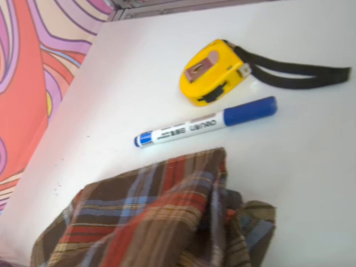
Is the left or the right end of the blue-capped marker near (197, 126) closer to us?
Right
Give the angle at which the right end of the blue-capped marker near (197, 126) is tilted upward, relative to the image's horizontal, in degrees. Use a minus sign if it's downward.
15
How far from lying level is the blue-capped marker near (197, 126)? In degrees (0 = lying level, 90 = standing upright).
2 deg
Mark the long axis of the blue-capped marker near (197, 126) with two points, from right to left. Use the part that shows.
(276, 105) and (134, 143)
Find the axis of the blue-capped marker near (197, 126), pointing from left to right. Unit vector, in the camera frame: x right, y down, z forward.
(0.88, -0.19, -0.43)
